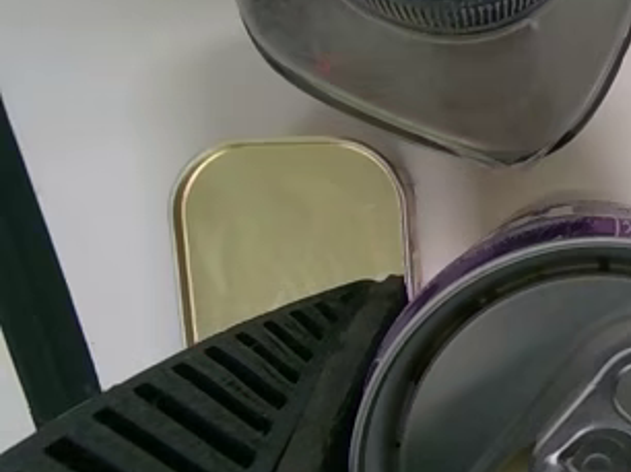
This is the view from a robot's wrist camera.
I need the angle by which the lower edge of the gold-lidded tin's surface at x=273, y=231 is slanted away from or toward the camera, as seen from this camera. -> away by 6 degrees
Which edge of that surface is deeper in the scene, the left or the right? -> left
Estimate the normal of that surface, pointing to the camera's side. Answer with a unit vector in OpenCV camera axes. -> (-0.24, 0.10, -0.97)
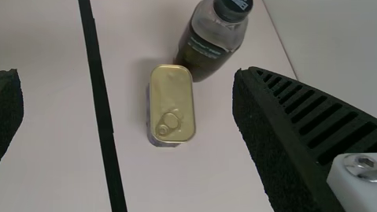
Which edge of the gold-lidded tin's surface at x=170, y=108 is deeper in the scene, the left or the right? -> right
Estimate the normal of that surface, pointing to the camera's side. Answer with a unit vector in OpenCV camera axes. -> (0.25, -0.27, -0.93)
